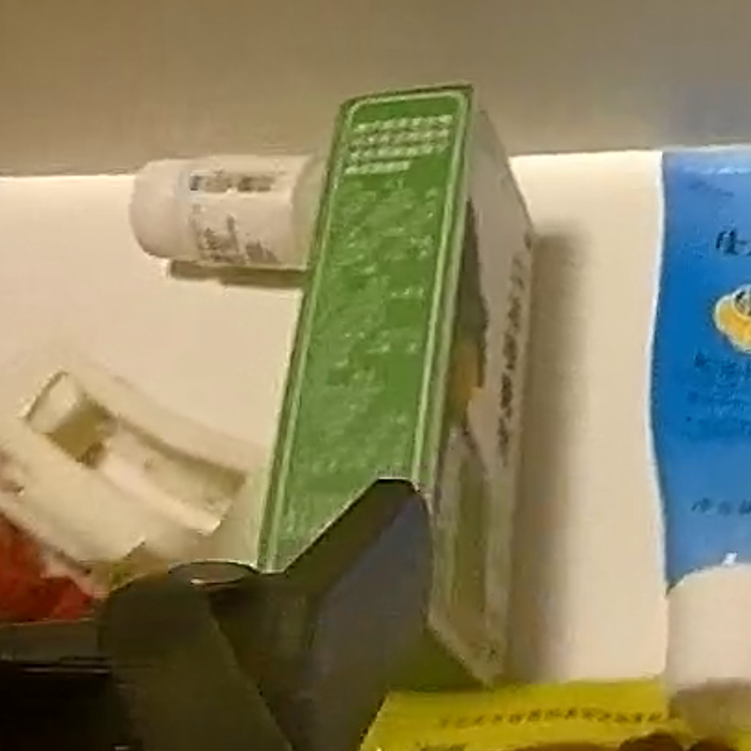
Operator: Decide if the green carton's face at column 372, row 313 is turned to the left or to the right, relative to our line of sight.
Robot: To the left
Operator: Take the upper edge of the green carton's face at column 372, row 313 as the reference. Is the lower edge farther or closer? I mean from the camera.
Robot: Closer
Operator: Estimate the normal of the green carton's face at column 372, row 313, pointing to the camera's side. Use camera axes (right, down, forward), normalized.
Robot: [-0.30, -0.49, -0.82]
